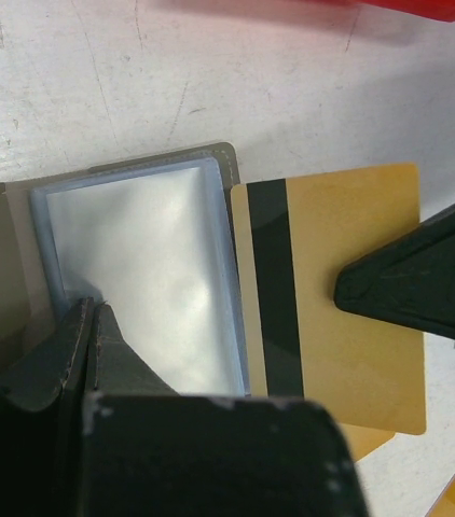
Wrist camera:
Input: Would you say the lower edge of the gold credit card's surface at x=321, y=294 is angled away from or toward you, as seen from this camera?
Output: away from me
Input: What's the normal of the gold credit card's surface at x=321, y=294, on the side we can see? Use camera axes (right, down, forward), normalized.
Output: x=-0.29, y=0.19, z=-0.94
